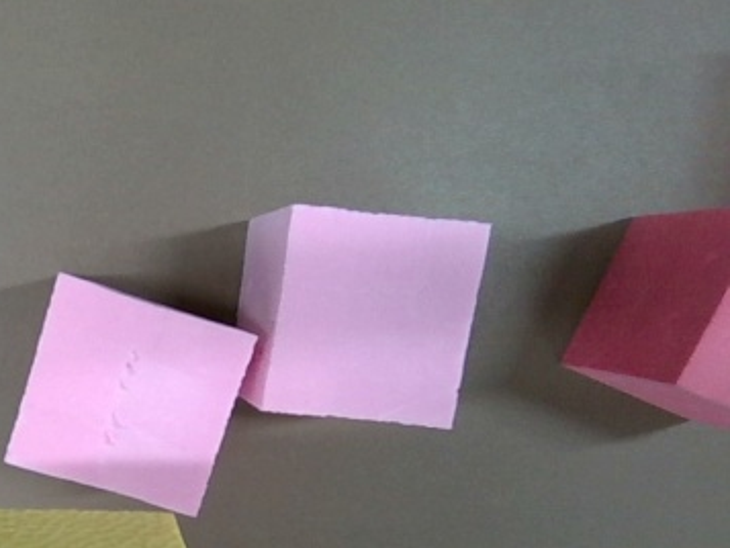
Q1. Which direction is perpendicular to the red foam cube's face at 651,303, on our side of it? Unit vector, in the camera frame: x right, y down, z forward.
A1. (-0.87, -0.37, -0.32)

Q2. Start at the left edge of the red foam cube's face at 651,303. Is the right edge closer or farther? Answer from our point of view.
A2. Closer

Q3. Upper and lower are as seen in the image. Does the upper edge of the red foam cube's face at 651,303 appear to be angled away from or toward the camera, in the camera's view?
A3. Away

